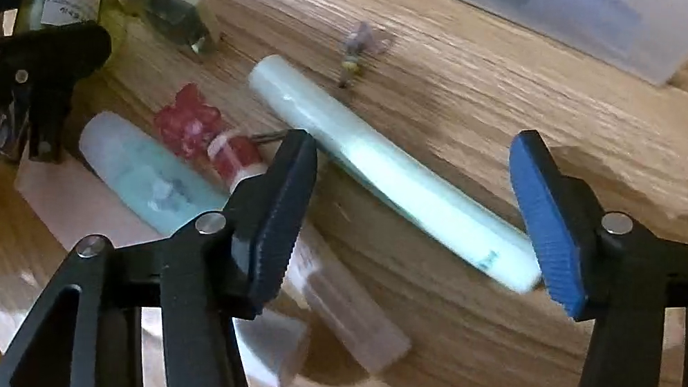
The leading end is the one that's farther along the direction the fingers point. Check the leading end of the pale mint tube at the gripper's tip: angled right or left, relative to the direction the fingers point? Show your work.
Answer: Ends: left x=256, y=64; right x=544, y=280
Axis, right to left (right, down, forward): (-0.73, -0.62, 0.30)
Fingers: (0.13, -0.59, 0.80)
Result: left
